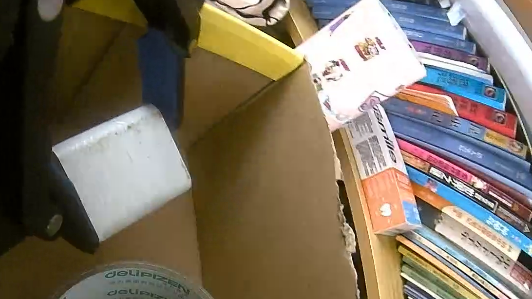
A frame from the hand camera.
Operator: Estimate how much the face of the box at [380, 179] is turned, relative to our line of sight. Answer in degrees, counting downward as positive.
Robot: -11
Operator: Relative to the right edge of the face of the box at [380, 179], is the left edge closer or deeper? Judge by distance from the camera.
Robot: deeper
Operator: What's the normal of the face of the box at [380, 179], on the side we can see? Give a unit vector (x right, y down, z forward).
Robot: (-0.60, -0.22, -0.77)
